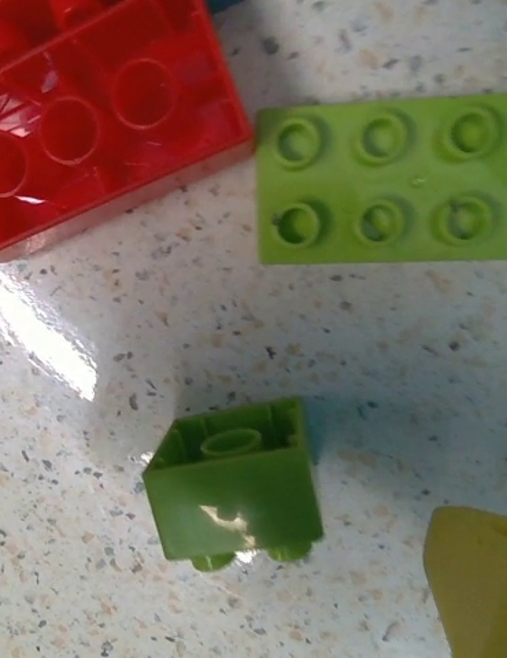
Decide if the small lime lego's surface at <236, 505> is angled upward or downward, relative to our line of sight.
Downward.
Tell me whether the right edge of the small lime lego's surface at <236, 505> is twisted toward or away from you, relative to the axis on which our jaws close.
Toward me.
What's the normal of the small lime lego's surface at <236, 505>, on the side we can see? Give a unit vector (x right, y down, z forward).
x=-0.05, y=0.16, z=-0.99
